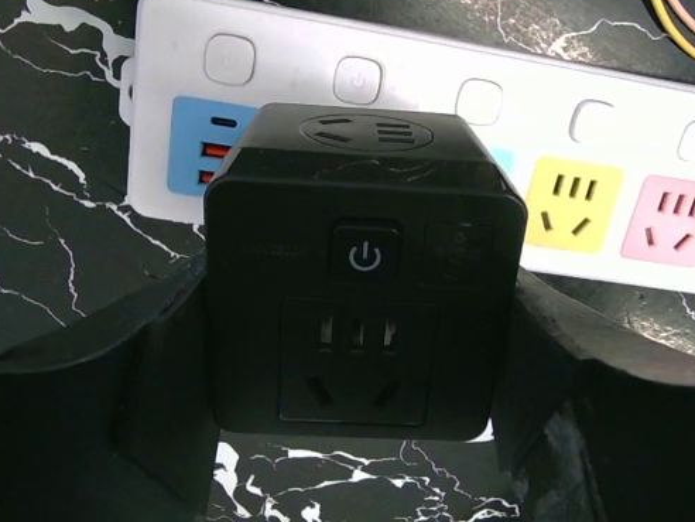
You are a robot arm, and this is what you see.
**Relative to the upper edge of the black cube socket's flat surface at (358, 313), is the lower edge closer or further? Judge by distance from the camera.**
further

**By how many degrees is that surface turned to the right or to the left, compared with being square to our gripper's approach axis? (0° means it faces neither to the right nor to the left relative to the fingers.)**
right by 2 degrees

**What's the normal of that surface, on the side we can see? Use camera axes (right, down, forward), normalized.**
(-0.01, 0.48, -0.88)

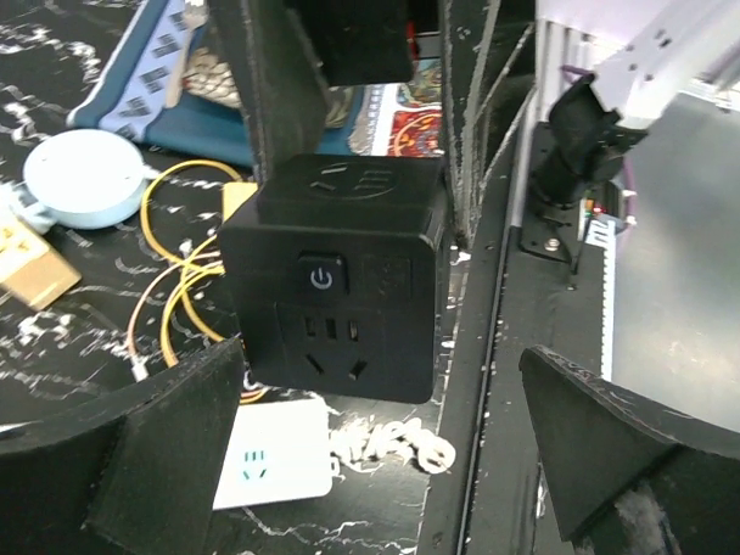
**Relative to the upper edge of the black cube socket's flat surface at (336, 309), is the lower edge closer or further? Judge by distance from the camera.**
further

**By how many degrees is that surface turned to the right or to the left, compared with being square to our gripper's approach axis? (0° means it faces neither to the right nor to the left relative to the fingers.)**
left by 11 degrees

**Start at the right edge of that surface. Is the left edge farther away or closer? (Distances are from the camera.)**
farther away

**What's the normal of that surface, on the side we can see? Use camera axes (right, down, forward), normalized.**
(-0.22, 0.52, -0.83)

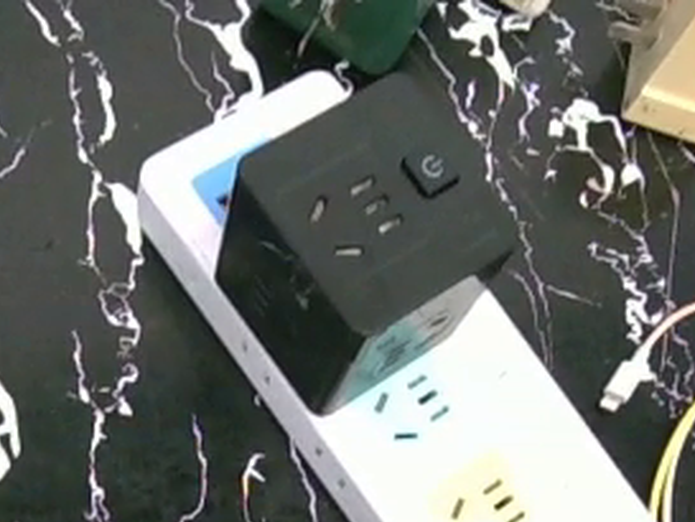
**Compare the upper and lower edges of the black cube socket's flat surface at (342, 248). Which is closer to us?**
lower

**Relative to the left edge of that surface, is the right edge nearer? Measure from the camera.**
no

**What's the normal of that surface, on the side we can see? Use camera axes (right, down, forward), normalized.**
(0.22, -0.46, -0.86)

